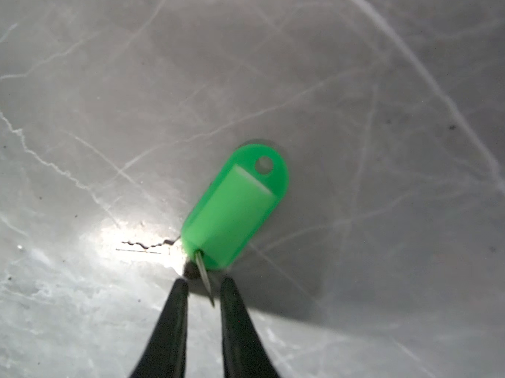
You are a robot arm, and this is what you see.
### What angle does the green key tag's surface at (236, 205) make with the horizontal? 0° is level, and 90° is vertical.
3 degrees.

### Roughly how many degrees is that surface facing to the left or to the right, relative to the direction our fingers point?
Left by 8 degrees.

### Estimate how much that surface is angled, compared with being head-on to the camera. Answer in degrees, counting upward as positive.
-21

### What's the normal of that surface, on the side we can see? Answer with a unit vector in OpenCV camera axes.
(0.06, 0.31, -0.95)

